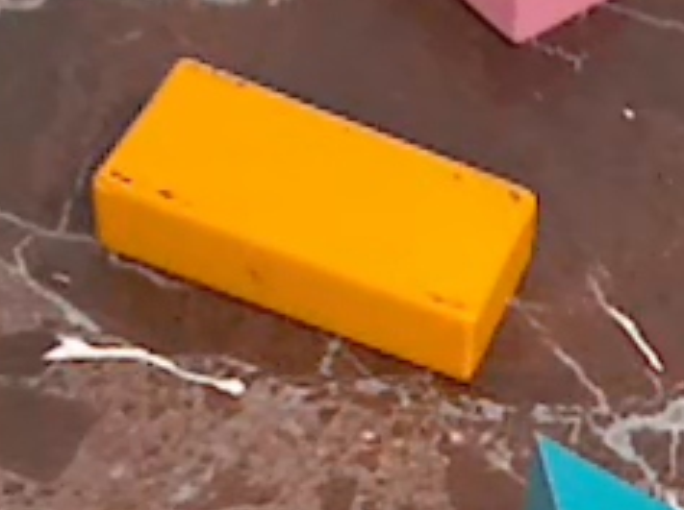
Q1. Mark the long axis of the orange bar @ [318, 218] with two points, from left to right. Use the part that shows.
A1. [107, 132] and [514, 299]

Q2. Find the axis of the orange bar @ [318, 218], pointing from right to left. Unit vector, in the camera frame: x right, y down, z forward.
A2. [-0.90, -0.34, 0.27]

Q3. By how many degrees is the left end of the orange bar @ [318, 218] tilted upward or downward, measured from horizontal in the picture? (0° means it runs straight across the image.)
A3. Upward by 22°

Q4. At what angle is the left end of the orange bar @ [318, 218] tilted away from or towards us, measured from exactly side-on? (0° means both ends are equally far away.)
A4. Away from us by 17°

